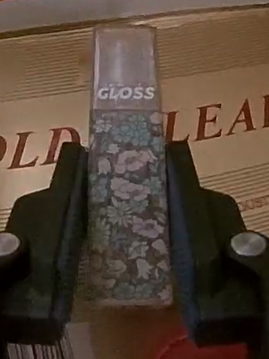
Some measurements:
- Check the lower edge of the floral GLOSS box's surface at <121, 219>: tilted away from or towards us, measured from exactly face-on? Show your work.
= Normal (right, down, forward): x=0.02, y=-0.32, z=-0.95
Result: towards
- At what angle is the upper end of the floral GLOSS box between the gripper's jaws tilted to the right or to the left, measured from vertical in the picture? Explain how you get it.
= Ends: upper <121, 26>; lower <130, 307>
Result: 2 degrees left
